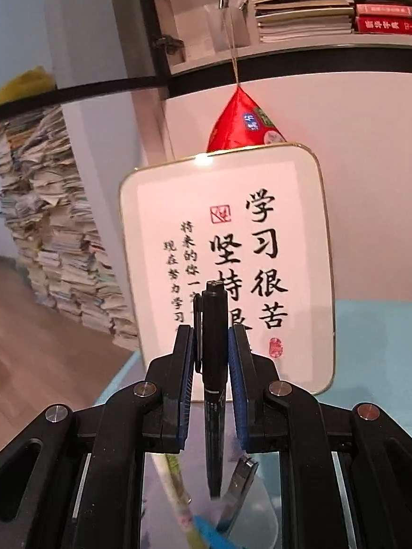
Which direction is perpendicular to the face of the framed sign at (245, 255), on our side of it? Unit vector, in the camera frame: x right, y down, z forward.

[-0.20, 0.14, -0.97]

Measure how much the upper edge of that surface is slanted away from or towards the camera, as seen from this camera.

4° towards the camera.

